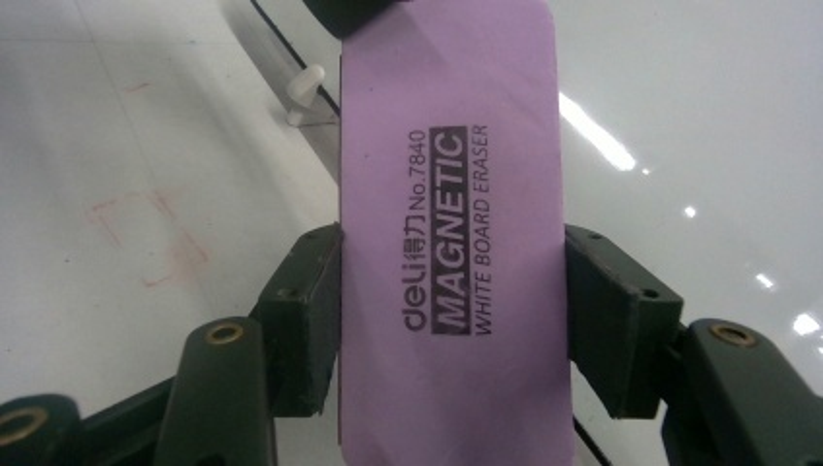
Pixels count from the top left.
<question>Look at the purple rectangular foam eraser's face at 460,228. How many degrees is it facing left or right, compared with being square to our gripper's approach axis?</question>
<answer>8 degrees left</answer>
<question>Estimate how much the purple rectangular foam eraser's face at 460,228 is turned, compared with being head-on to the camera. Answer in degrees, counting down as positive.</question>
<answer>-7</answer>
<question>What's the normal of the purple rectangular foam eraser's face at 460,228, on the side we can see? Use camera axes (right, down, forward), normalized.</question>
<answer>(-0.11, -0.10, -0.99)</answer>
